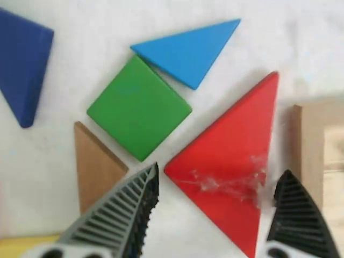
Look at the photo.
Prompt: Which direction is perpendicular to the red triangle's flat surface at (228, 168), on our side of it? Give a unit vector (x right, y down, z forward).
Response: [-0.03, 0.25, -0.97]

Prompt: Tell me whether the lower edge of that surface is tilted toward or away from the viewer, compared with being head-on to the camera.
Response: away from the viewer

